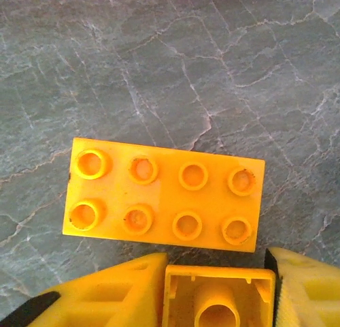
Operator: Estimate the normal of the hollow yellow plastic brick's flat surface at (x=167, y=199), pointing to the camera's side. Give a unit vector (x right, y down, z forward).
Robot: (-0.07, -0.01, -1.00)
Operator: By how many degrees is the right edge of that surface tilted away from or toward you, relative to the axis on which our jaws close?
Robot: 7° away from me
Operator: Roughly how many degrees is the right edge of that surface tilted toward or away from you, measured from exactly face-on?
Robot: 4° toward me
